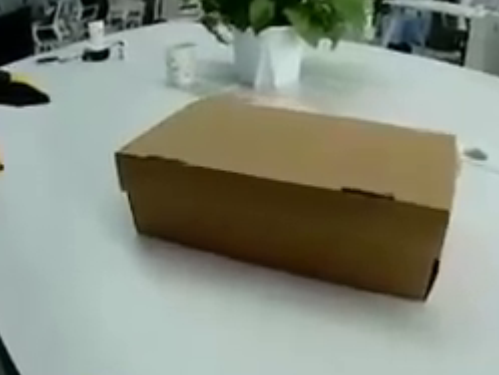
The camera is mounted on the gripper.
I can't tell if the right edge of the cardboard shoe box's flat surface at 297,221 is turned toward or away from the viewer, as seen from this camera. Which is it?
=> Toward.
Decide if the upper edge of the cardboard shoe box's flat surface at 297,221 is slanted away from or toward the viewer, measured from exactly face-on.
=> Toward.
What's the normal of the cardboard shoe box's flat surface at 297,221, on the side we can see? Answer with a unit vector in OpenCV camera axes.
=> x=-0.43, y=0.49, z=-0.76
